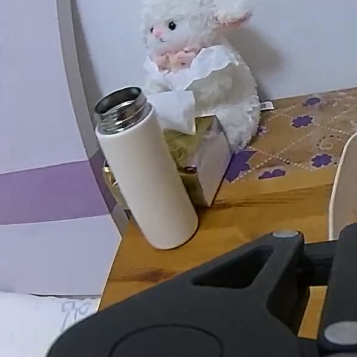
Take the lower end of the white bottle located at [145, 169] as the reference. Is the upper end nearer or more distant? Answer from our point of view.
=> nearer
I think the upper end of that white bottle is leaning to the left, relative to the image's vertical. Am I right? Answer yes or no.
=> yes
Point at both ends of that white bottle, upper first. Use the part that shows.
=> [117, 90] and [180, 246]
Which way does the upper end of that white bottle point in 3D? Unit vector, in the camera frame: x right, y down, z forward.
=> (-0.33, -0.81, -0.48)
